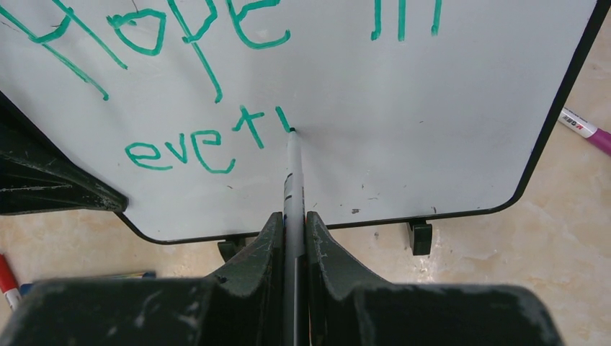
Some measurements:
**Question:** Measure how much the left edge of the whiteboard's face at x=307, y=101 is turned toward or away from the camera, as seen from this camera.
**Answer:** Away by 1 deg.

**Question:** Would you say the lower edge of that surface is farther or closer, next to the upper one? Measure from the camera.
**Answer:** Farther.

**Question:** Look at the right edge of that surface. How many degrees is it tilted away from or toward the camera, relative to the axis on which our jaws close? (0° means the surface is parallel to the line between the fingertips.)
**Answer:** Toward by 1 deg.

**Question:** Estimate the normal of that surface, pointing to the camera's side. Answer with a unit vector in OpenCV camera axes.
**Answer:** [-0.02, 0.71, -0.70]

